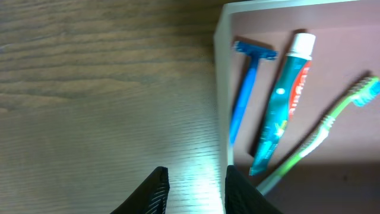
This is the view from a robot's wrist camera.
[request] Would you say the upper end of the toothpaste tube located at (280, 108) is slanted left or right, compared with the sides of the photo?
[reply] Right.
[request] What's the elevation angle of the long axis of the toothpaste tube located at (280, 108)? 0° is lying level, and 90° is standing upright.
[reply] 0°.
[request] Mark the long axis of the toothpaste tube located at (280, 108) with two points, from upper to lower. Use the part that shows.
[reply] (309, 33) and (253, 176)
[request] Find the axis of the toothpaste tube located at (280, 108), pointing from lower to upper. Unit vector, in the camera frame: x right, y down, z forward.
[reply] x=0.29, y=-0.94, z=-0.17
